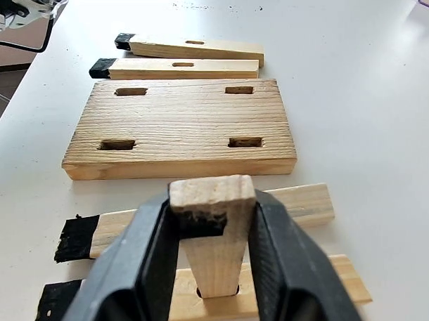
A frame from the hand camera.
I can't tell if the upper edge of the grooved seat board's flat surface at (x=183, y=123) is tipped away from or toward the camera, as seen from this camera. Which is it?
away

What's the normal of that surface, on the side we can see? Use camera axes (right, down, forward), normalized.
[-0.01, -0.60, -0.80]

